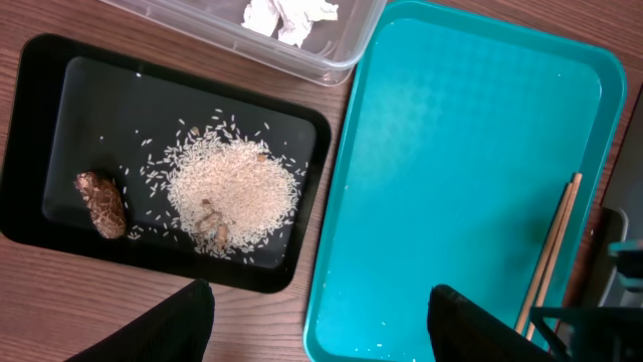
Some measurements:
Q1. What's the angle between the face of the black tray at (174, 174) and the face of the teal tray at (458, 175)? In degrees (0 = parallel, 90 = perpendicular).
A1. 0°

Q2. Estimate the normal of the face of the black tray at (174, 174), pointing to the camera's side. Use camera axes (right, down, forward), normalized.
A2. x=0.11, y=0.13, z=-0.98

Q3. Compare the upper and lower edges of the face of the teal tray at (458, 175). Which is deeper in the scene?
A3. lower

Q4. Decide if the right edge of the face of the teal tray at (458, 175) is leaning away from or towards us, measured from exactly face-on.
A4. away

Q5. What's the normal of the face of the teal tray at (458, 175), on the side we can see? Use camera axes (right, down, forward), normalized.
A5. x=0.11, y=0.14, z=-0.98

